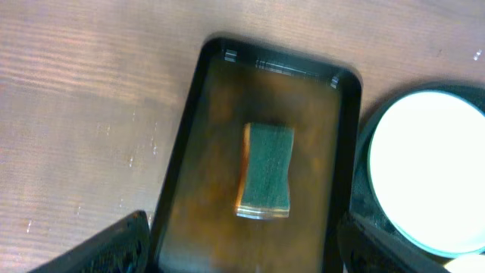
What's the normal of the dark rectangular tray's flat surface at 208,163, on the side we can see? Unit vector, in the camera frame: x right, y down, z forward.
[0.11, -0.22, -0.97]
